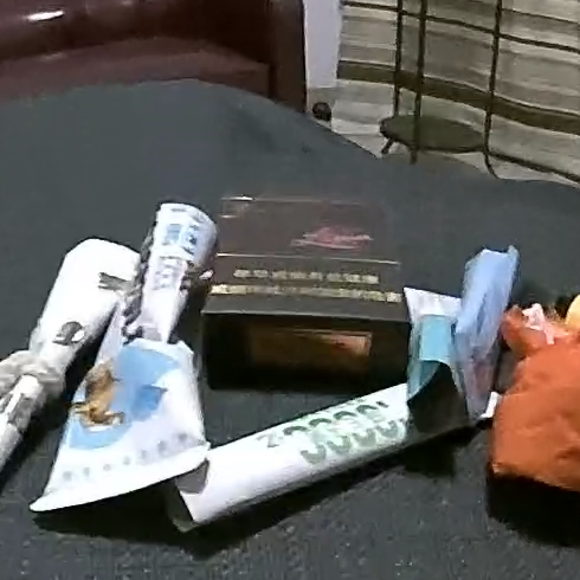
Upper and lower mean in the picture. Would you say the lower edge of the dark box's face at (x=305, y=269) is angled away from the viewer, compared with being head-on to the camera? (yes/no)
No
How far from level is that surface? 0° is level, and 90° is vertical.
1 deg
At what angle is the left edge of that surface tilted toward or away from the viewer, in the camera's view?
5 deg toward
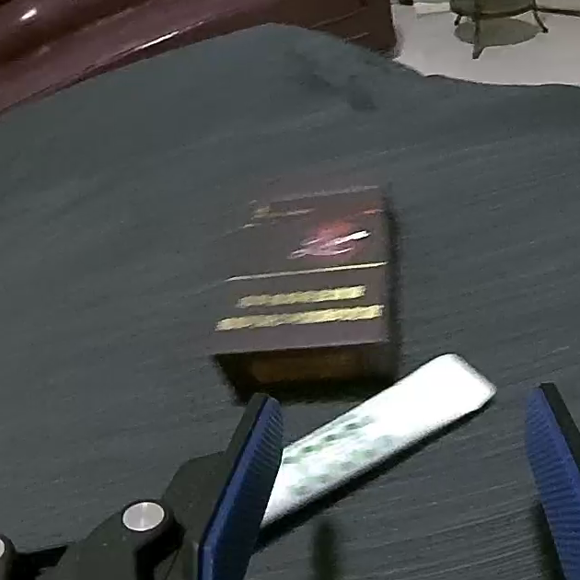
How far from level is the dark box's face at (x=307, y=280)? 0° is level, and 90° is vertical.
1 deg
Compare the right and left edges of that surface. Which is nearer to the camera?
Right
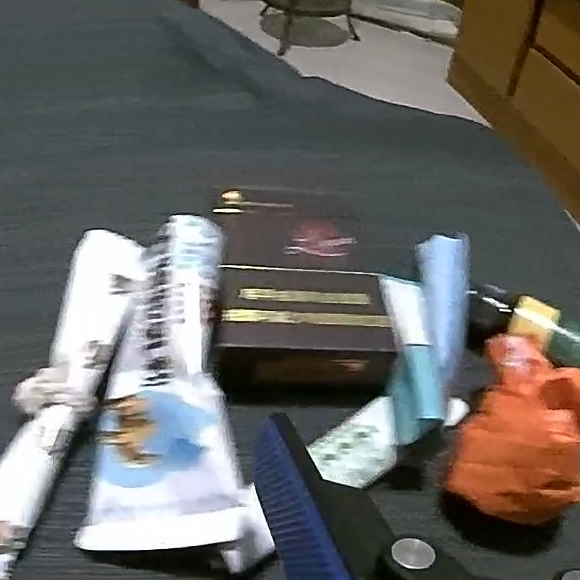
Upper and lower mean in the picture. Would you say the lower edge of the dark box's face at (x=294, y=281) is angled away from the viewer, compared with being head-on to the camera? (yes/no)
No
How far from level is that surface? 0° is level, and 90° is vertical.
1 deg
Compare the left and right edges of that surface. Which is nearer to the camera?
Left
